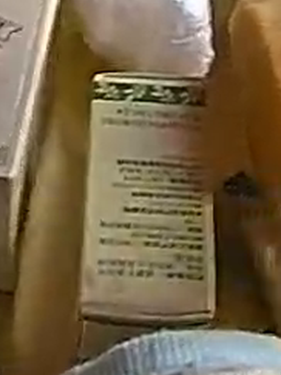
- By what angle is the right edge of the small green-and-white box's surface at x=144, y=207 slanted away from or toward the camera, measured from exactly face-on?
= 8° away from the camera.
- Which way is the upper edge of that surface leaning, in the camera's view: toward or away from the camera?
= Away from the camera.
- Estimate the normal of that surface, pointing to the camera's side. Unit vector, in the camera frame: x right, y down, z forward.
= x=0.11, y=-0.57, z=-0.81
